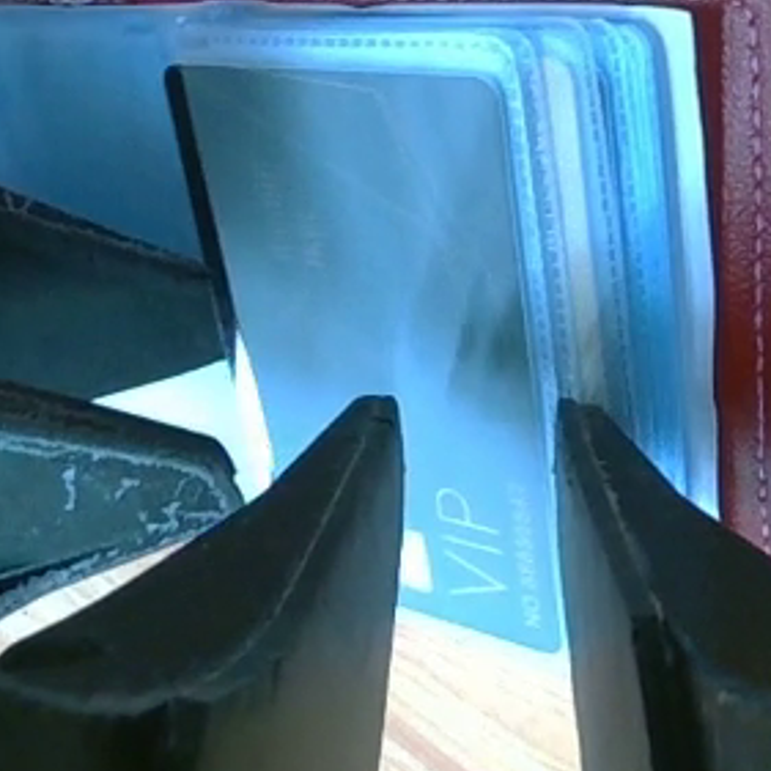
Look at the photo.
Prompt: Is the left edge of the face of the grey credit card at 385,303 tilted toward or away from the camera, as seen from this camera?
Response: away

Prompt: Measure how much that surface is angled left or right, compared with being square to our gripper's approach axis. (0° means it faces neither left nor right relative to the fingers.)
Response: 33° left

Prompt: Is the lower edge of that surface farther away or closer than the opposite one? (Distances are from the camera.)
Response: farther away

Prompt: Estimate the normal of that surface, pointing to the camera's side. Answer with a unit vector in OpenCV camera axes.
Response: (-0.58, 0.48, -0.66)

